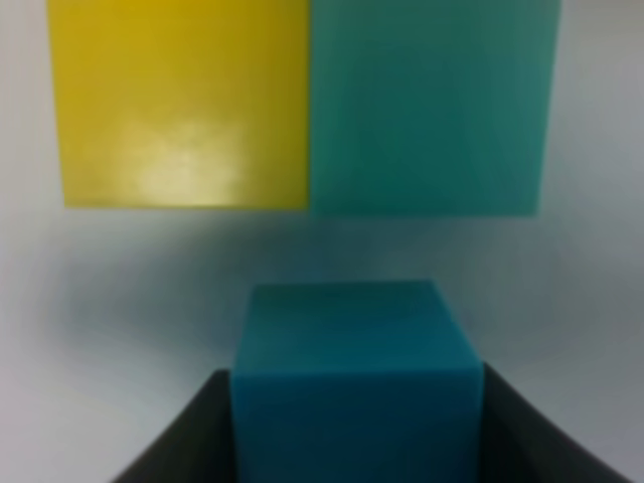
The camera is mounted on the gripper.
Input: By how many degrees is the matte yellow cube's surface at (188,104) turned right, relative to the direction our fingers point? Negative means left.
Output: 2
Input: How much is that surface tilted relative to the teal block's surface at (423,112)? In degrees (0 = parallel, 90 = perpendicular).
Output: 1 deg
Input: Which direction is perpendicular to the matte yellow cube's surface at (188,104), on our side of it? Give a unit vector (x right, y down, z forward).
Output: [0.06, 0.21, -0.98]
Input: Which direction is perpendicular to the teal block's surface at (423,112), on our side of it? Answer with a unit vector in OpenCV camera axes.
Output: [0.06, 0.23, -0.97]
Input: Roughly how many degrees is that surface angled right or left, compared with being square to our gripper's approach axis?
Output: 2 deg right
